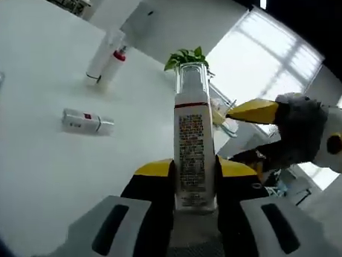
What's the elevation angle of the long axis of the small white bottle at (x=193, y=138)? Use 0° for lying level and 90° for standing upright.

36°

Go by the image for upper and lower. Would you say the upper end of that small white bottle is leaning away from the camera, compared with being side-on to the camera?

yes

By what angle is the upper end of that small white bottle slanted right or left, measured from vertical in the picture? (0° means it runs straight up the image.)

right by 1°

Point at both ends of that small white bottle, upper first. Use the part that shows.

(x=194, y=62) and (x=192, y=213)

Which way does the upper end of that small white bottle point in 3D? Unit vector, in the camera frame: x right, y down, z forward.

x=0.07, y=-0.95, z=0.29

